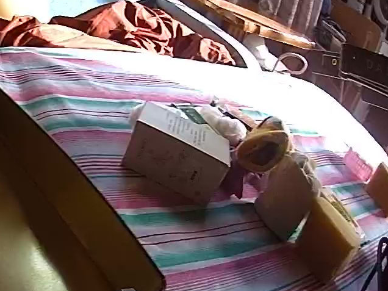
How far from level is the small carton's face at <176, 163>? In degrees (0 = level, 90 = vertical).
85 degrees

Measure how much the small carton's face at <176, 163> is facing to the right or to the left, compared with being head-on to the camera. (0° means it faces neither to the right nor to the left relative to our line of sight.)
to the left by 7 degrees

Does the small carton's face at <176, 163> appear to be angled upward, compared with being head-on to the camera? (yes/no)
no

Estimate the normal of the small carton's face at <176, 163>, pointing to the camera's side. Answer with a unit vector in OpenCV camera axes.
[-0.06, 0.43, -0.90]

